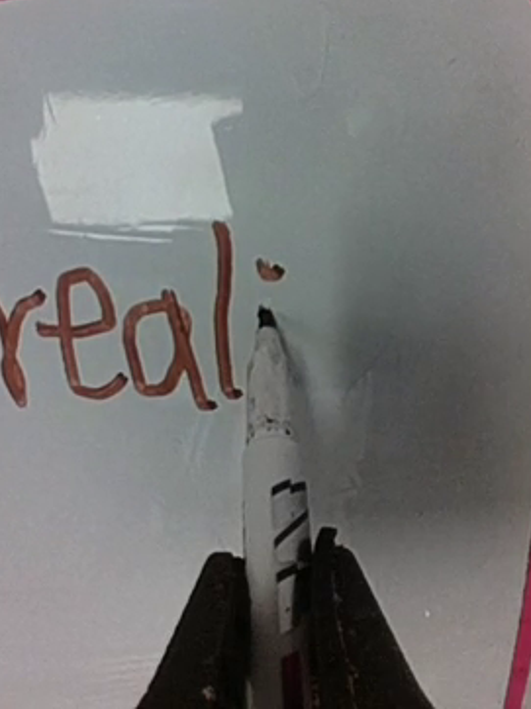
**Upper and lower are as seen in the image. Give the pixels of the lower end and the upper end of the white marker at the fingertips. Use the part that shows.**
x=280, y=708 and x=270, y=308

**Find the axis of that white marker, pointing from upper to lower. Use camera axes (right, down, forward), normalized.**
[0.01, 0.53, -0.85]

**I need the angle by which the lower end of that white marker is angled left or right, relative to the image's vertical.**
Right by 1°

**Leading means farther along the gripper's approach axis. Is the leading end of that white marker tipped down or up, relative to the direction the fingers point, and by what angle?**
Down by 4°

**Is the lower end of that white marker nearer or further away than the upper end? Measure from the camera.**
Nearer

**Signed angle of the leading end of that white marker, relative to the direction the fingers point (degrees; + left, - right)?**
1

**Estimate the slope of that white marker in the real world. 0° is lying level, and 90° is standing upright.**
25°

